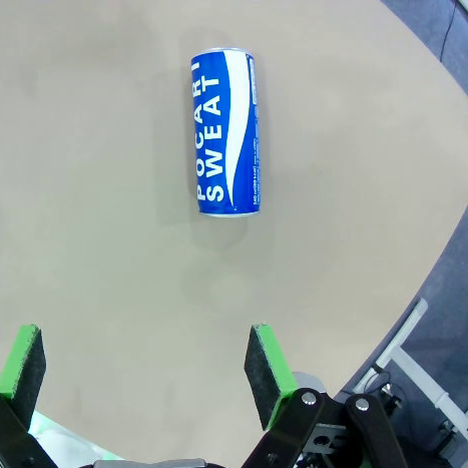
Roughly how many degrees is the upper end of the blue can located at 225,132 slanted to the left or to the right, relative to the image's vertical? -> 2° left
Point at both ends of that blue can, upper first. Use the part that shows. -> 221,49 and 227,216
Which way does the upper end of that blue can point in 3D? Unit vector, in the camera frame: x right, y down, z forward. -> (0.01, -0.98, -0.18)
